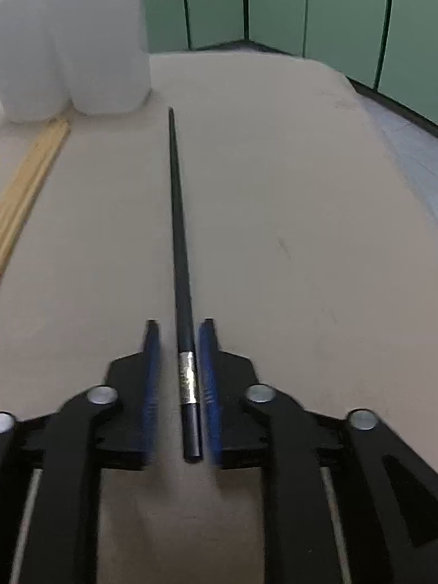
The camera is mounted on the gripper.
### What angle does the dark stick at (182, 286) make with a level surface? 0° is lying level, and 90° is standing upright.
0 degrees

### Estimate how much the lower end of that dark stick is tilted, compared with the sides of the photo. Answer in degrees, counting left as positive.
-4

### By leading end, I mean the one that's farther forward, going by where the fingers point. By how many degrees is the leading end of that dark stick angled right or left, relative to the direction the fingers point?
3 degrees left

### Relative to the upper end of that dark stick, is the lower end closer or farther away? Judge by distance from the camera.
closer

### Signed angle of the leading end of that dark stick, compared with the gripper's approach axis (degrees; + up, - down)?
33

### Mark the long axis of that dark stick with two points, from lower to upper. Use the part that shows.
(192, 462) and (171, 108)

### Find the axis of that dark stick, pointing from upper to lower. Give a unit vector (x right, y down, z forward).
[0.12, 0.83, -0.54]

